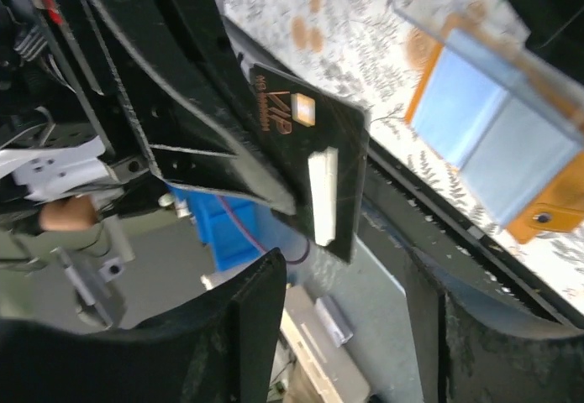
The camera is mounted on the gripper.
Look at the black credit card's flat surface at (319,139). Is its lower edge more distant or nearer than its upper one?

More distant.

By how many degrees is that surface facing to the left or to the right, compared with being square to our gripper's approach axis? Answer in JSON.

{"direction": "left", "degrees": 40}

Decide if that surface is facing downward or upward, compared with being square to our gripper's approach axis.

Up.

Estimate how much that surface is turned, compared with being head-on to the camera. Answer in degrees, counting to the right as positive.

-46

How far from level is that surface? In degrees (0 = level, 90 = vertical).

15 degrees.

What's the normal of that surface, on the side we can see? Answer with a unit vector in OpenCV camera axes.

x=-0.72, y=0.45, z=-0.53

